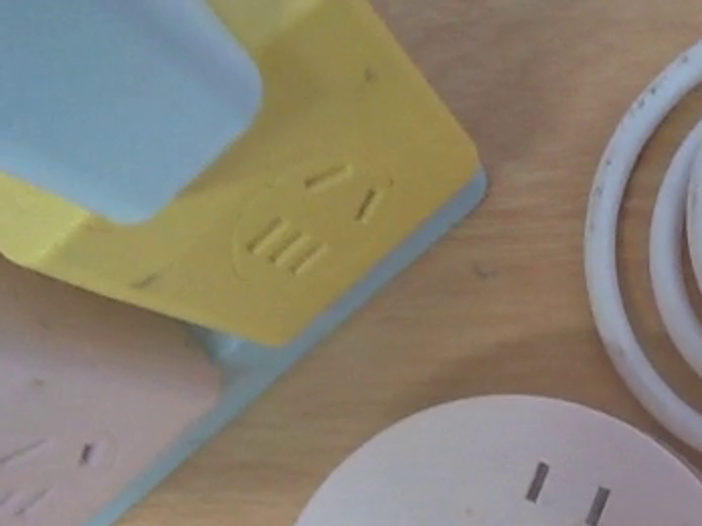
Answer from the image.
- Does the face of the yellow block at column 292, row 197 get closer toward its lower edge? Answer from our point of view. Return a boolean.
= false
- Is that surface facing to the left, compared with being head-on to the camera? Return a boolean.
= false
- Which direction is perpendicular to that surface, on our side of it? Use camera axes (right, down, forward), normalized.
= (0.52, 0.71, -0.48)
